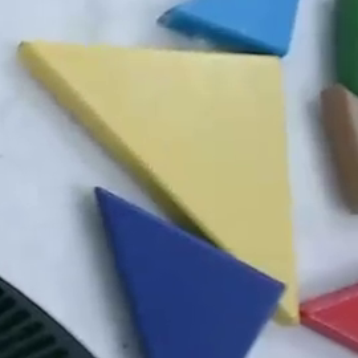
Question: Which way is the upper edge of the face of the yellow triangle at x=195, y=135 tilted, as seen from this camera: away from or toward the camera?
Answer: Away from the camera

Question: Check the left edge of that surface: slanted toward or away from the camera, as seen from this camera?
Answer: Toward the camera

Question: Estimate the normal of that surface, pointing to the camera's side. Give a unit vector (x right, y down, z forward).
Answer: x=0.41, y=-0.19, z=-0.89

